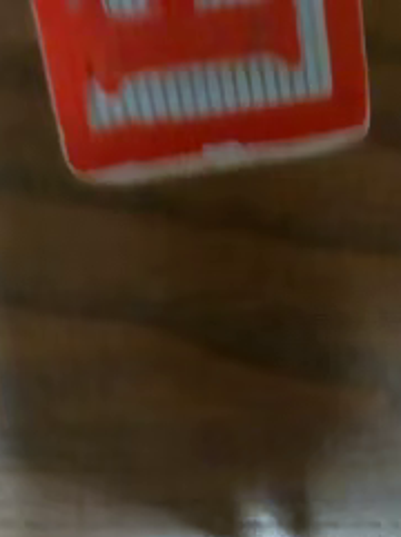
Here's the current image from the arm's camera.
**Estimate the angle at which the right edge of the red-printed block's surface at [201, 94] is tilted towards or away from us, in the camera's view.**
towards us by 3°

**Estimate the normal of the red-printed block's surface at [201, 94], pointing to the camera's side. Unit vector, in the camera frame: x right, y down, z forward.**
[-0.06, 0.10, -0.99]

